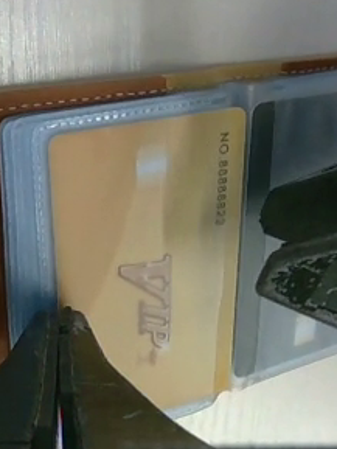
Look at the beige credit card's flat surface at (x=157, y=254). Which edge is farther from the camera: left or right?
Right.
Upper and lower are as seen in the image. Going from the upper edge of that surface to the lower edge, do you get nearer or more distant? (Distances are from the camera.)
More distant.
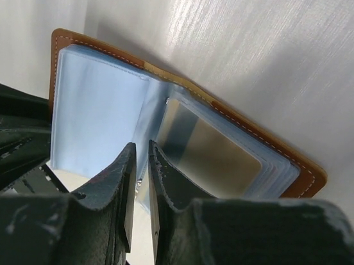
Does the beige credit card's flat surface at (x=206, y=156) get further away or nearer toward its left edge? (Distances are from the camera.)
Further away.
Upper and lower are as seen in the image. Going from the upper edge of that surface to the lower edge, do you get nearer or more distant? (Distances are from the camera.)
More distant.
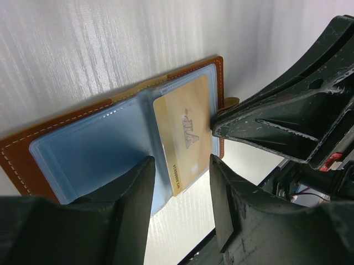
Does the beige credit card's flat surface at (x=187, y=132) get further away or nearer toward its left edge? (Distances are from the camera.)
Nearer.
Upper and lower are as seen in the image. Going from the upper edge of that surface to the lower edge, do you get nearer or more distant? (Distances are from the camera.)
More distant.
